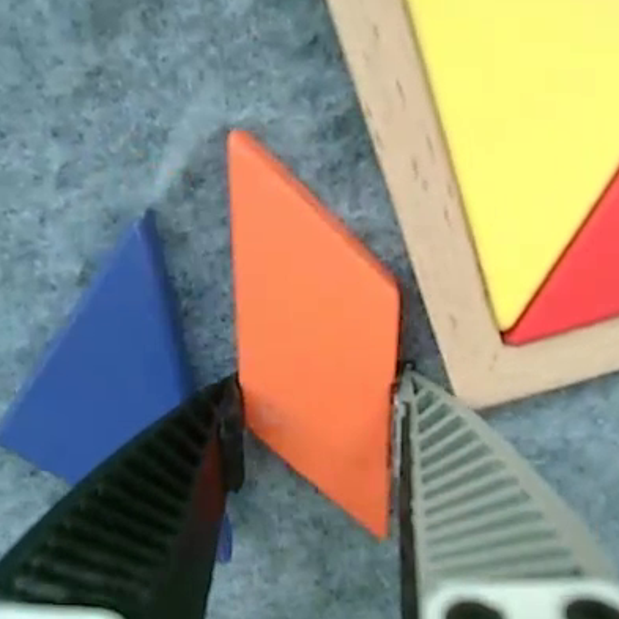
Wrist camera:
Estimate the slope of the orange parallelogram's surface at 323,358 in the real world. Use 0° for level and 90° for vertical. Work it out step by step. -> Normal (right, down, forward): (-0.18, 0.44, -0.88)
Up: (-0.02, 0.41, -0.91)
Result: 10°
